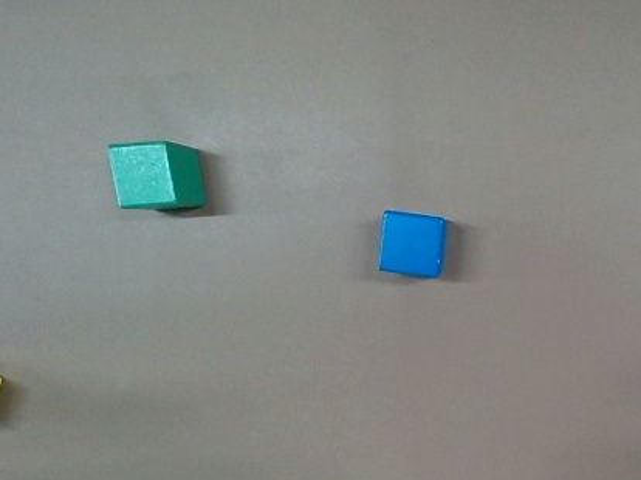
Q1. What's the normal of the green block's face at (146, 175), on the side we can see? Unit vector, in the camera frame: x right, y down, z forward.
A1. (-0.32, 0.02, -0.95)

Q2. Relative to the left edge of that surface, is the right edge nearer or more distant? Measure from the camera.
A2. Nearer.

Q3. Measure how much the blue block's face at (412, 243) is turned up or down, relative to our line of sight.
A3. 3° down.

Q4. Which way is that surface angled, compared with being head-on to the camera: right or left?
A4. Left.

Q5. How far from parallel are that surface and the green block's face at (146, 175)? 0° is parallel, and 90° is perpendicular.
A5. 3°.

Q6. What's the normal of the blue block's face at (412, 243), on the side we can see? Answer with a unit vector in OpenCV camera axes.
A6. (-0.29, 0.05, -0.96)

